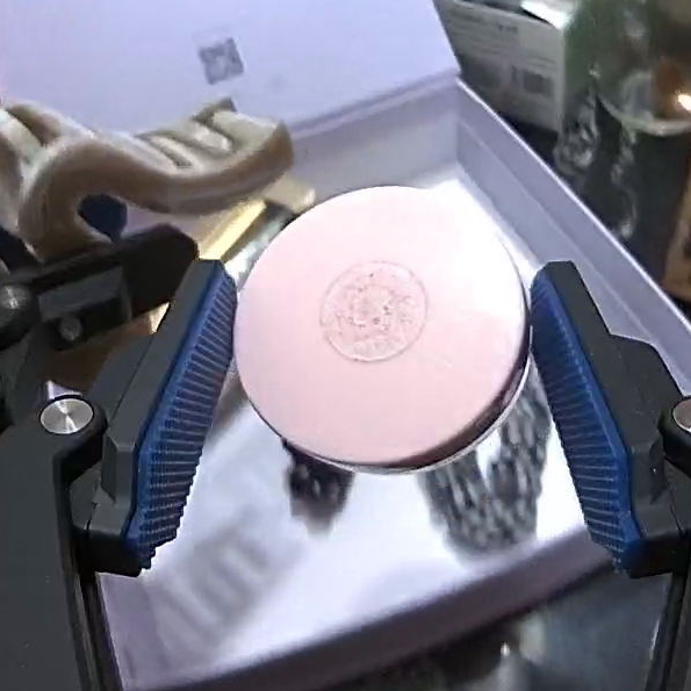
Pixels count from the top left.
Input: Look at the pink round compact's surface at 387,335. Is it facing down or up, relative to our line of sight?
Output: Up.
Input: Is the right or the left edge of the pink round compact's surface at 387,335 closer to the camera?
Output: Right.
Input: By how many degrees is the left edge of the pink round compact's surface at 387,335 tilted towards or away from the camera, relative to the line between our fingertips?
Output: 13 degrees away.
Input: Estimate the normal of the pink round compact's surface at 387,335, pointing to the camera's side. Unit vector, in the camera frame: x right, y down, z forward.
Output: (-0.27, -0.27, -0.93)
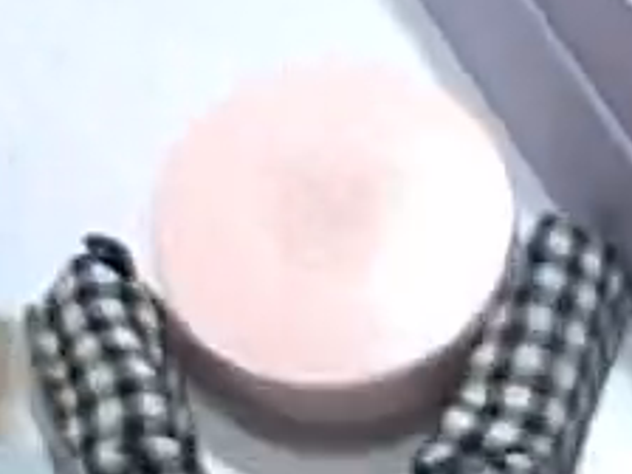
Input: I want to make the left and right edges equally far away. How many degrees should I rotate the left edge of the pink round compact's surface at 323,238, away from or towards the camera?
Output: Turn it 5 degrees towards the camera.
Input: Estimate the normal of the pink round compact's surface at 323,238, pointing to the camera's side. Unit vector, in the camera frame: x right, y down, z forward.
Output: (-0.08, -0.52, -0.85)
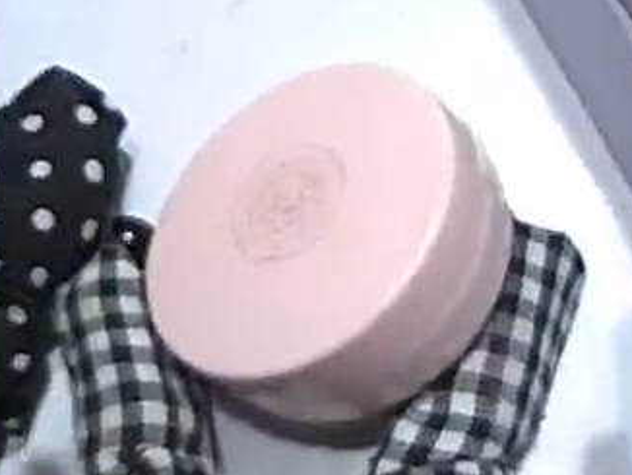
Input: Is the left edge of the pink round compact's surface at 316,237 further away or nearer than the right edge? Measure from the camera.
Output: Further away.
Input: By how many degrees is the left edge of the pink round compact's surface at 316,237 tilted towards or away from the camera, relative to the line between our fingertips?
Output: 29 degrees away.
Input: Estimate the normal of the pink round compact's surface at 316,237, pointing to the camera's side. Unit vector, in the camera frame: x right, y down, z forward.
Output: (-0.48, -0.34, -0.81)
